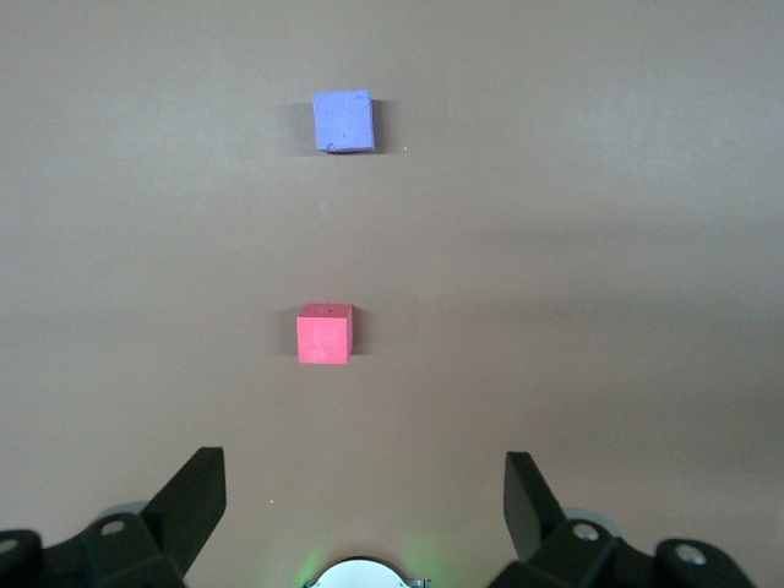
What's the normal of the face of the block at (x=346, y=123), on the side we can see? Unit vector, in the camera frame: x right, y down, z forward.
[-0.02, 0.23, -0.97]
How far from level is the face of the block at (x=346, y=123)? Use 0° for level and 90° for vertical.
1 degree
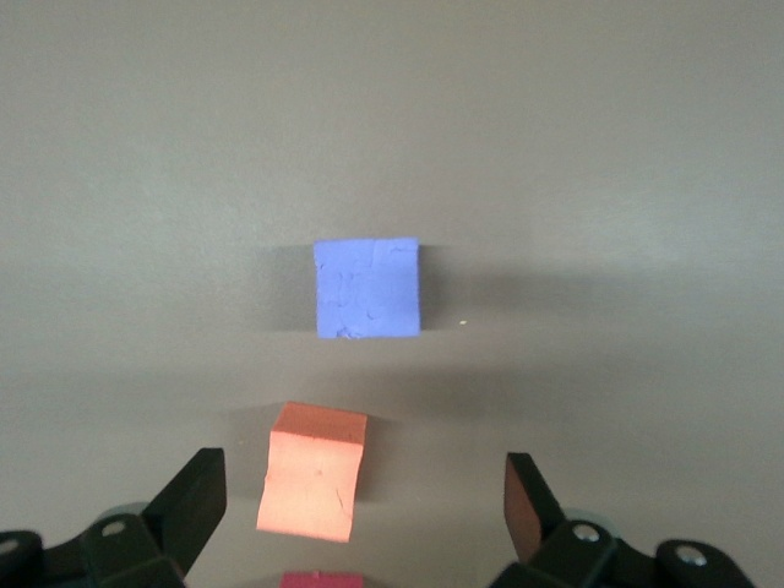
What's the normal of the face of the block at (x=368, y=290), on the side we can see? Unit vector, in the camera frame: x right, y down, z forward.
[0.03, 0.06, -1.00]
